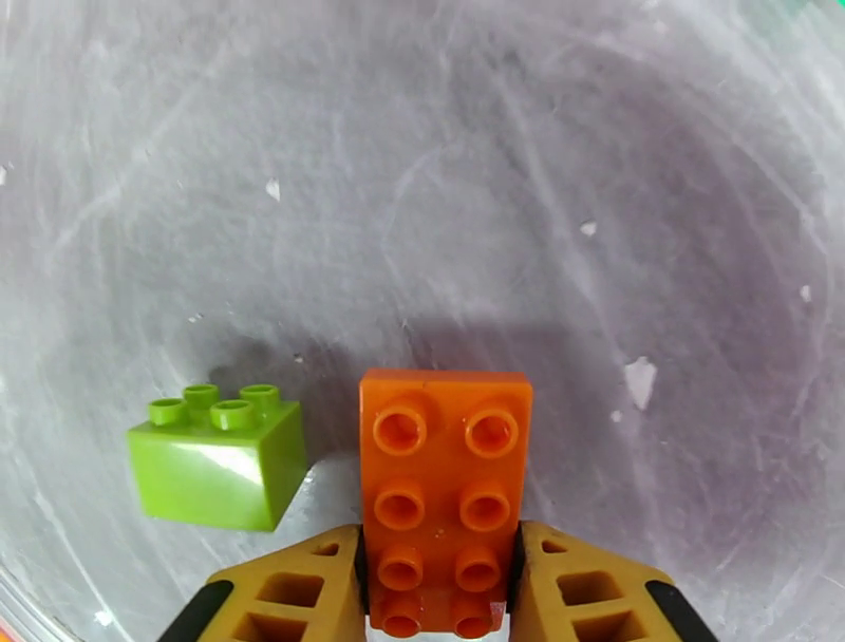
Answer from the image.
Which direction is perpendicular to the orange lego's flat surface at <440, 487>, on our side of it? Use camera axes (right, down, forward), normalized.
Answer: [-0.03, 0.05, -1.00]
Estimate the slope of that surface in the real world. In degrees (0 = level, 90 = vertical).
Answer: 2°
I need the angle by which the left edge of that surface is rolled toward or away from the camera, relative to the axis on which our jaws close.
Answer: 0°
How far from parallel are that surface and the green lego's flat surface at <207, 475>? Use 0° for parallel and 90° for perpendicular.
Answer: 4°
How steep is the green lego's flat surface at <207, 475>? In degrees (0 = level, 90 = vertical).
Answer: 1°
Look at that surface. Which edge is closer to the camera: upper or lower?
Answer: the upper edge
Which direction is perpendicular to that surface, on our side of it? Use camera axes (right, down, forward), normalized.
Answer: [0.03, 0.07, -1.00]
